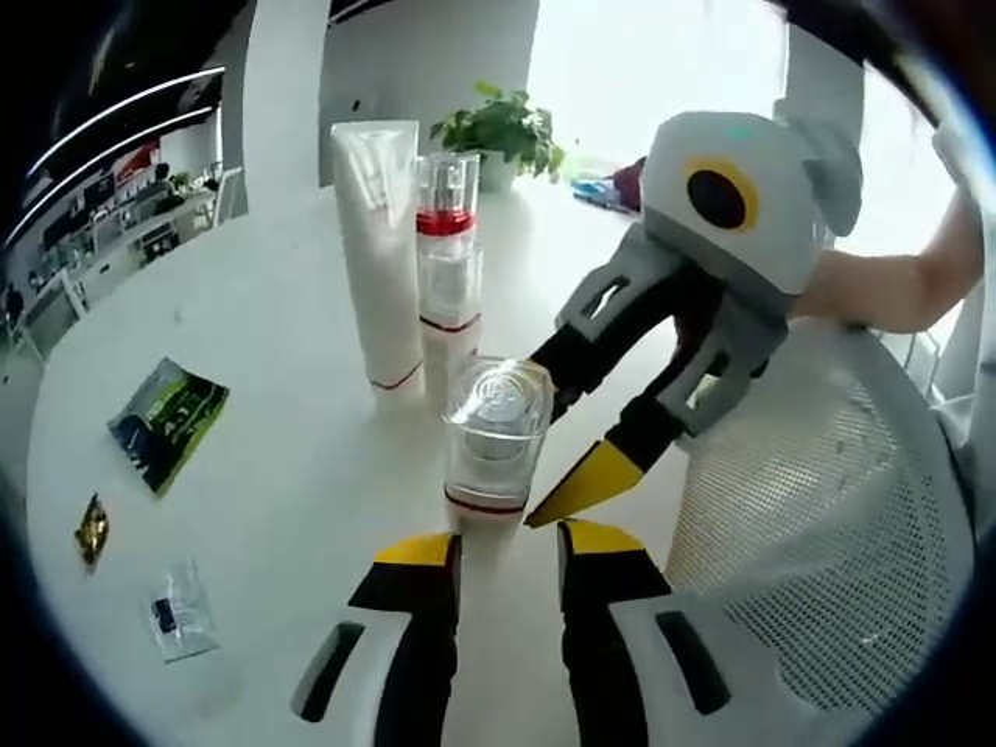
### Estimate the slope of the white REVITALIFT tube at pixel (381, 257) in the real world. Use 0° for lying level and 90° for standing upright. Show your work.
Ends: upper (376, 118); lower (401, 397)
Axis, lower to upper (right, down, forward): [0.04, -0.79, -0.61]
Up: [0.10, -0.74, -0.67]
Result: 84 degrees

